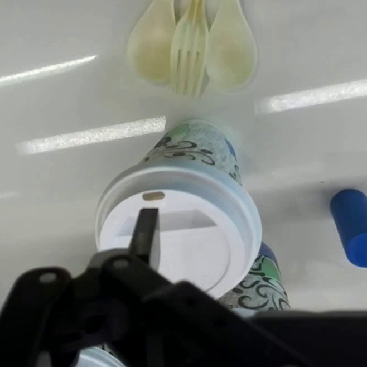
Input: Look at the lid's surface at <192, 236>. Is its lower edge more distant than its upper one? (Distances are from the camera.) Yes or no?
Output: yes
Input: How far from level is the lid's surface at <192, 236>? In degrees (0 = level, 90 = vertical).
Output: 4 degrees
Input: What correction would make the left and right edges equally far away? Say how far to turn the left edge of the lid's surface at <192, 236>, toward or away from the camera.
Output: turn it toward the camera by 8 degrees
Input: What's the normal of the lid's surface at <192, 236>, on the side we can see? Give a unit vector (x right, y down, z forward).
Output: (-0.12, 0.52, -0.84)
